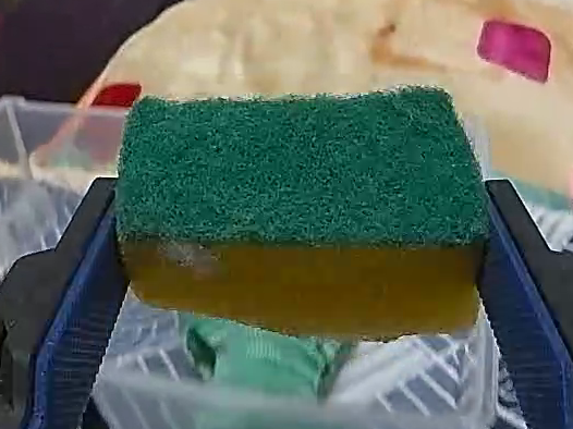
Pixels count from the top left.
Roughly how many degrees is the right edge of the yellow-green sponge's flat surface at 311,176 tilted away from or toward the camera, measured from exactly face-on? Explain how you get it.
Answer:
Normal (right, down, forward): [0.02, -0.54, -0.84]
Result: 3° away.
